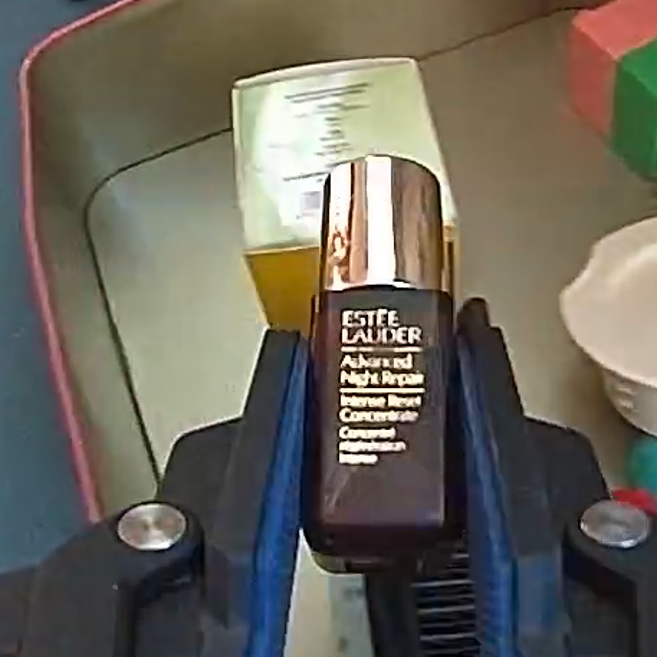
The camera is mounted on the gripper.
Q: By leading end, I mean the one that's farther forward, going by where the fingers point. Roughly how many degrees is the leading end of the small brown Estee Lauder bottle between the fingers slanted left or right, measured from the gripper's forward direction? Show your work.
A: Ends: upper column 384, row 153; lower column 383, row 575
Axis, lower to upper (right, down, forward): (0.04, -0.88, 0.47)
Fingers: (0.05, -0.46, 0.89)
Result: 0 degrees.
